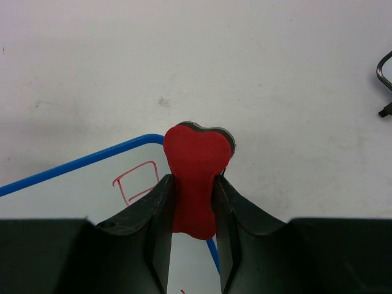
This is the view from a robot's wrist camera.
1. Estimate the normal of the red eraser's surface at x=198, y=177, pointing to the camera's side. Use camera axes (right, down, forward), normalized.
[-0.15, 0.20, -0.97]
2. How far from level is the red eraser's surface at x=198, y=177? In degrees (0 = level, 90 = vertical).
30 degrees.
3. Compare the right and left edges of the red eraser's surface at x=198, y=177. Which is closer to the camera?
Right.
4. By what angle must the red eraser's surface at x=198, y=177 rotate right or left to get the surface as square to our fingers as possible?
Turn it right by 11 degrees.
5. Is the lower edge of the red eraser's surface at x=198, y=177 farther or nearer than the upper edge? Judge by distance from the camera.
Farther.
